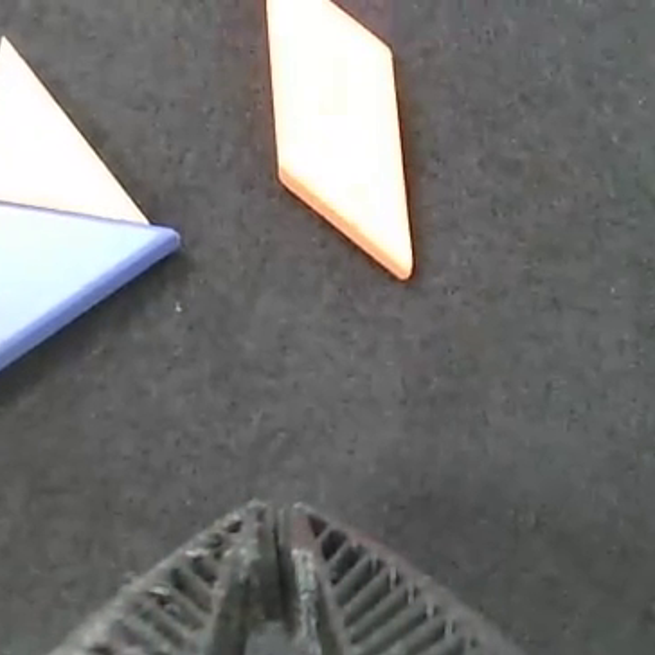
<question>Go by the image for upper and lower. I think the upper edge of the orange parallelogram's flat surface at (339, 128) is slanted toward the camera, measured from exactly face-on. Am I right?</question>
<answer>no</answer>
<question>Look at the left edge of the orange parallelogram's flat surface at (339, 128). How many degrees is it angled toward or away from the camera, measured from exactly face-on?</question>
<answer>7 degrees toward</answer>
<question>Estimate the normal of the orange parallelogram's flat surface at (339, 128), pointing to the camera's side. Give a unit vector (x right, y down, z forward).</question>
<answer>[0.10, -0.28, -0.95]</answer>
